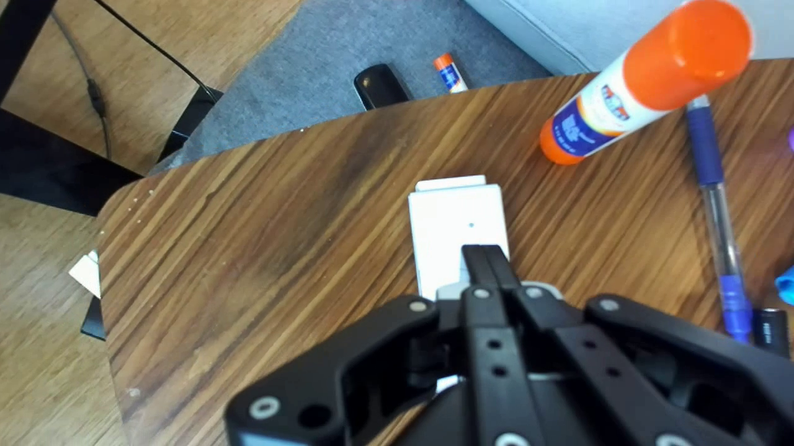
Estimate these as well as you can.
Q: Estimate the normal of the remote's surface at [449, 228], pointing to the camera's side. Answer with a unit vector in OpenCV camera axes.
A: (0.04, -0.12, -0.99)
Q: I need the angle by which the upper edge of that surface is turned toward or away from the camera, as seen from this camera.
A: 6 deg away
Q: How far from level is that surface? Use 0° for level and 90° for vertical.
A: 0 deg
